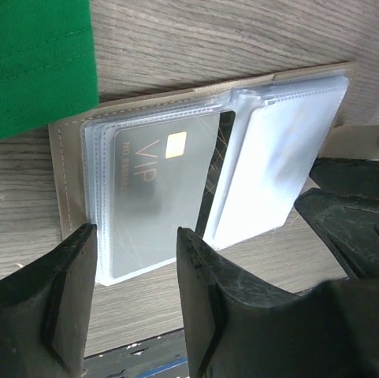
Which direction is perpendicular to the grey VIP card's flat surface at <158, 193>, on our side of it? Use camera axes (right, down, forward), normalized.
[0.56, 0.56, -0.61]
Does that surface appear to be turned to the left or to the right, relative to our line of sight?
to the right
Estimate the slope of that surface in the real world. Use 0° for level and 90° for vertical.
3°
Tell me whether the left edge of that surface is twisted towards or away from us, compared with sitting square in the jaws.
towards us
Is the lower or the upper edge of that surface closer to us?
the upper edge
